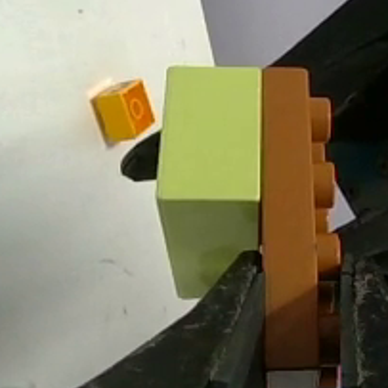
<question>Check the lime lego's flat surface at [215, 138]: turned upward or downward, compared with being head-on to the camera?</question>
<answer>upward</answer>
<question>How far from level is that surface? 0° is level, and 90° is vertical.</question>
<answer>70 deg</answer>
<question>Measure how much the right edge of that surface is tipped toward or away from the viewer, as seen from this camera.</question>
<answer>6 deg toward the viewer</answer>
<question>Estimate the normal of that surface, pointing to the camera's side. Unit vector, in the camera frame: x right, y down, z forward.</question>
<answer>x=-0.11, y=-0.48, z=-0.87</answer>
